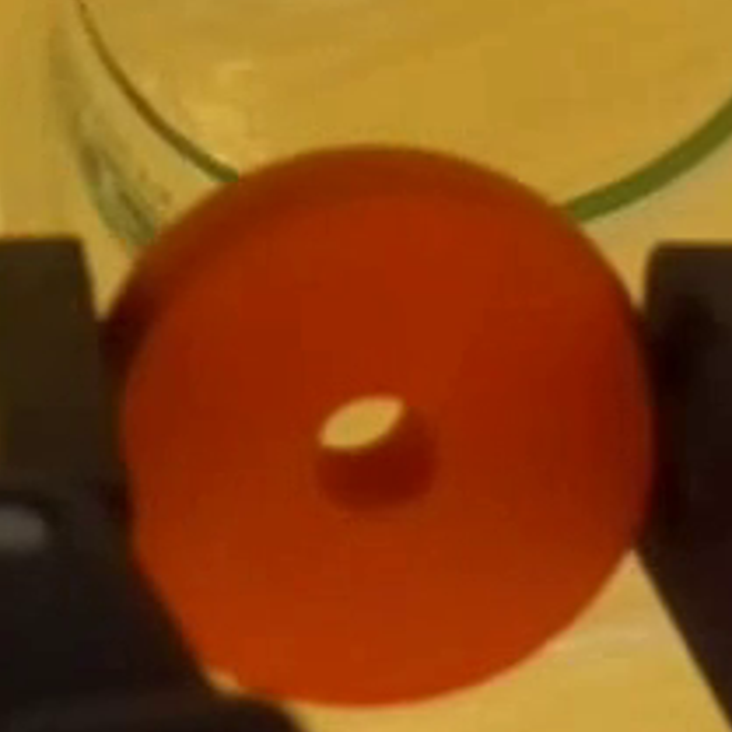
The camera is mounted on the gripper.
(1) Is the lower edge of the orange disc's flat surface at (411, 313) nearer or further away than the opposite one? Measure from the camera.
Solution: further away
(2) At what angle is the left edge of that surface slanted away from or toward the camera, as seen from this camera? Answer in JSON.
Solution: {"direction": "toward", "degrees": 12}
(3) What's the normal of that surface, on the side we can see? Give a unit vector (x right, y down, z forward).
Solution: [0.18, 0.32, -0.93]
